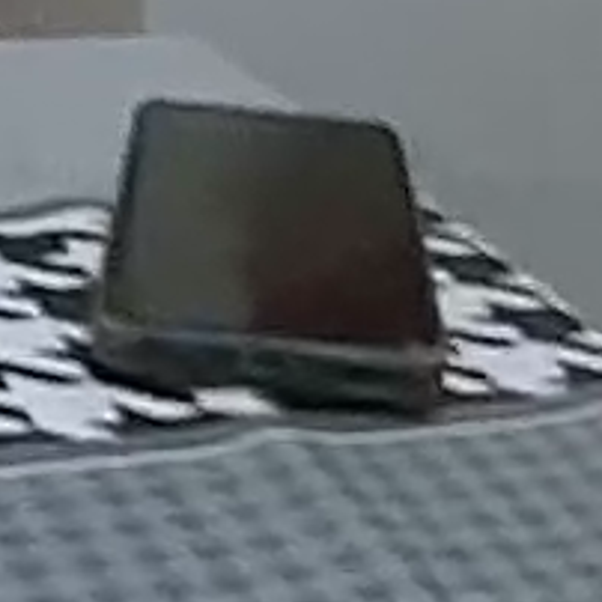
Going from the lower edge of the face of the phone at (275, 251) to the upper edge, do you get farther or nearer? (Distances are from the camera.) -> farther
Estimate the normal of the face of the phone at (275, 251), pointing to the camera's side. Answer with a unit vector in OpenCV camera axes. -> (0.10, -0.91, -0.40)
